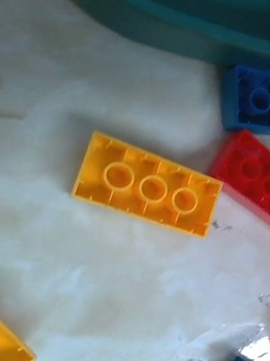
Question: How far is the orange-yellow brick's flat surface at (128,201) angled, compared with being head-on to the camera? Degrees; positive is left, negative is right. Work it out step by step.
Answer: Normal (right, down, forward): [0.18, -0.09, -0.98]
Result: -10

